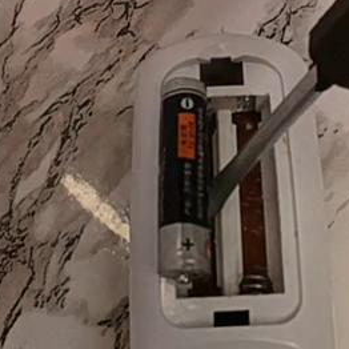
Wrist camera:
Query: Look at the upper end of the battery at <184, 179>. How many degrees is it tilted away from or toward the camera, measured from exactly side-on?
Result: 23° away from the camera
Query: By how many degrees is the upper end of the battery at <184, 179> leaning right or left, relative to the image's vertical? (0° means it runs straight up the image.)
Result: 1° right
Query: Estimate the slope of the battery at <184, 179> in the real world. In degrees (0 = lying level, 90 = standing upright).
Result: 5°
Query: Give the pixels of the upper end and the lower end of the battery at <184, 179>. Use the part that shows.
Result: <187, 78> and <183, 281>
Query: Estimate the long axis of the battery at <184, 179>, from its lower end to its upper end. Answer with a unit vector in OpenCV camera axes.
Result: x=0.02, y=-0.92, z=0.39
